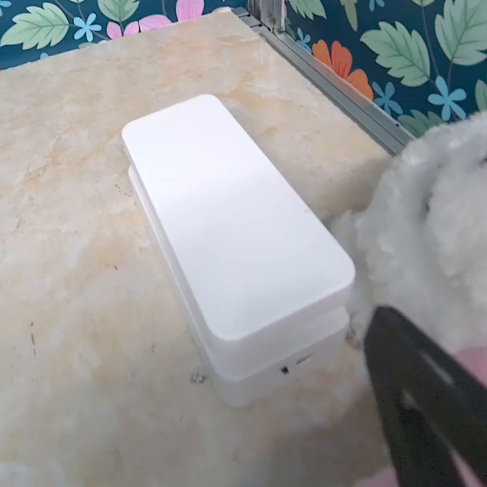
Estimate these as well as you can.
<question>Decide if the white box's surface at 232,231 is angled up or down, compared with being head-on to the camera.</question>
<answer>up</answer>
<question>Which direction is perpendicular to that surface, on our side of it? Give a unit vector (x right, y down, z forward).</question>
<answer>[-0.01, -0.61, -0.79]</answer>
